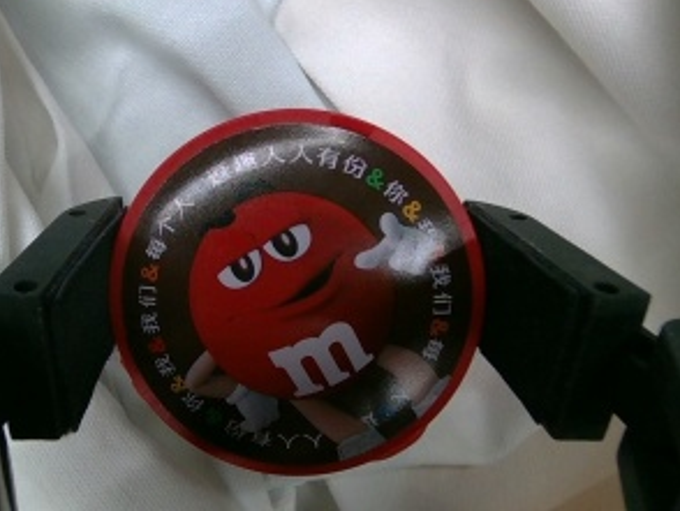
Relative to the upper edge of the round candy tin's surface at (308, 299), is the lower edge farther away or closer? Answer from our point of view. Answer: farther away
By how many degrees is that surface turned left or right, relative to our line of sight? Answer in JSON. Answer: {"direction": "right", "degrees": 3}
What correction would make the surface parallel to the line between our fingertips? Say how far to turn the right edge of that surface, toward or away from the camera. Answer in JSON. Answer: {"turn": "away", "degrees": 2}
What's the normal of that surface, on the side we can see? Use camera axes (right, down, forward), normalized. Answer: (0.12, 0.10, -0.99)
